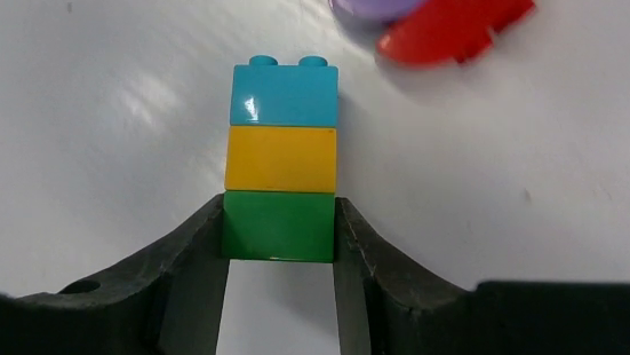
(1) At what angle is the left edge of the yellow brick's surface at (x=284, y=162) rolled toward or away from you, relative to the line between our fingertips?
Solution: 2° away
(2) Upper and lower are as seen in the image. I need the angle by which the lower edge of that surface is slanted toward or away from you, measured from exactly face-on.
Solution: 9° toward
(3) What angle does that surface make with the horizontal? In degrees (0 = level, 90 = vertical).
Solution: 16°
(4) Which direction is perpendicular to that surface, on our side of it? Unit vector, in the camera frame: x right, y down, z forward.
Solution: (-0.01, -0.11, -0.99)
